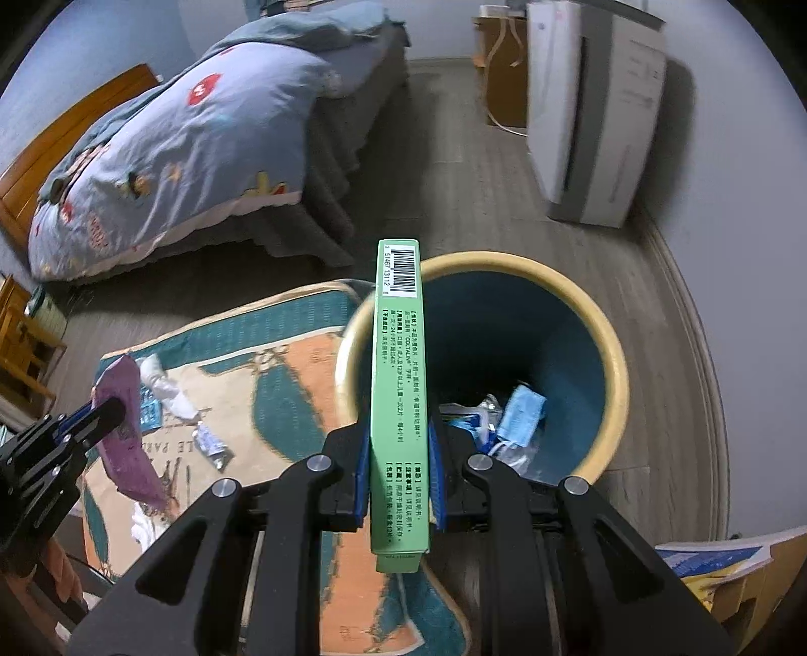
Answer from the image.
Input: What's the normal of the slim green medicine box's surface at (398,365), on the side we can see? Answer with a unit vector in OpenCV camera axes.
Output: x=0.08, y=-0.51, z=-0.86
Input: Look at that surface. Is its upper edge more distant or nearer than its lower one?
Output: More distant.
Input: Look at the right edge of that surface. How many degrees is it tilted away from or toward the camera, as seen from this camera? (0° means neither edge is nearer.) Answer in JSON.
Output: {"direction": "away", "degrees": 4}
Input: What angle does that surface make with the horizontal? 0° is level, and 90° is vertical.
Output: 12 degrees.
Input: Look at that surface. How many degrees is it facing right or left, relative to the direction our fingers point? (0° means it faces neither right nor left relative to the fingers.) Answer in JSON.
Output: {"direction": "right", "degrees": 5}
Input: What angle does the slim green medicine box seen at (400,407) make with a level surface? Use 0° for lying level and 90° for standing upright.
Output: 2 degrees.
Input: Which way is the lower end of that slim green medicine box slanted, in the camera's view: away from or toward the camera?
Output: Toward.
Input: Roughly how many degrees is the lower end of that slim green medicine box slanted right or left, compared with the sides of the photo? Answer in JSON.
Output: {"direction": "right", "degrees": 1}
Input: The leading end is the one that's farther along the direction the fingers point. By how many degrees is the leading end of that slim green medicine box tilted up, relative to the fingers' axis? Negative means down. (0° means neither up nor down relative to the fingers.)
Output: 45
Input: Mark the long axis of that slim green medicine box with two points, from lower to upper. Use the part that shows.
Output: (401,573) and (398,239)
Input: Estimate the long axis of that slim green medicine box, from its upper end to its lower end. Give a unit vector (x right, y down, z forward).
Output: x=0.01, y=0.86, z=-0.50
